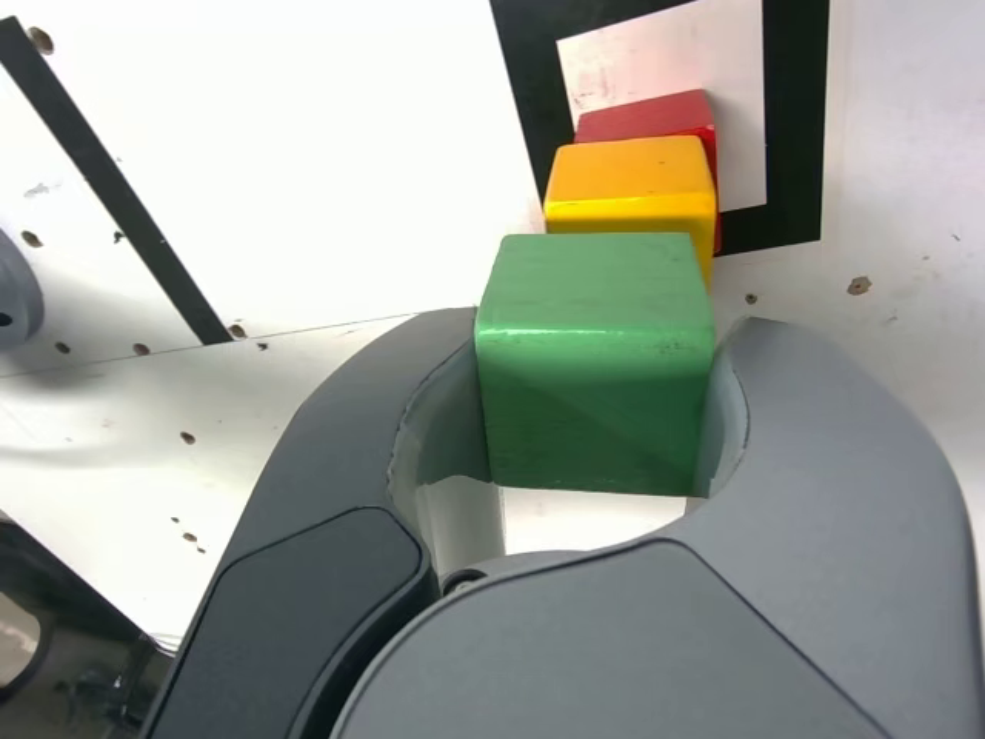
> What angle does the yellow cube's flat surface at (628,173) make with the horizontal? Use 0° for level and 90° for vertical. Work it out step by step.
Normal (right, down, forward): [-0.16, -0.75, -0.65]
Up: [-0.17, 0.63, -0.76]
Result: 87°
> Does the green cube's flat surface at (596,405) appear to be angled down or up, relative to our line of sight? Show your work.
Normal (right, down, forward): [-0.16, 0.52, -0.84]
Result: down
